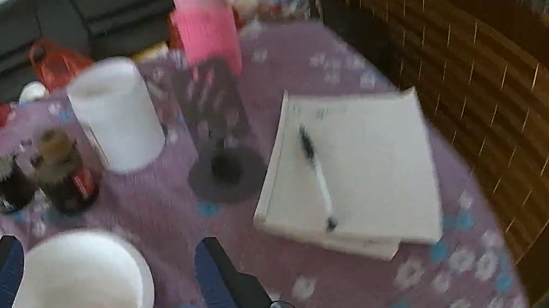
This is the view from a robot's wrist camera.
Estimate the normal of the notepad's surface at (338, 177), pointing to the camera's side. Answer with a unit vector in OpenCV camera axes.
x=-0.07, y=-0.71, z=-0.70
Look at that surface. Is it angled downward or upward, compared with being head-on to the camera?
up
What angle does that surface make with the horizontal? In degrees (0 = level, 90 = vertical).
3 deg
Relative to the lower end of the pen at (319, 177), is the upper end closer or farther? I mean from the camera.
farther
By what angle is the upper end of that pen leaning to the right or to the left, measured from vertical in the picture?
20 deg left
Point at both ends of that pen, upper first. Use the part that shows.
(299, 126) and (336, 229)
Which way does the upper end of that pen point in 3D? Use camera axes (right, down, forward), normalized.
x=-0.21, y=-0.68, z=0.70
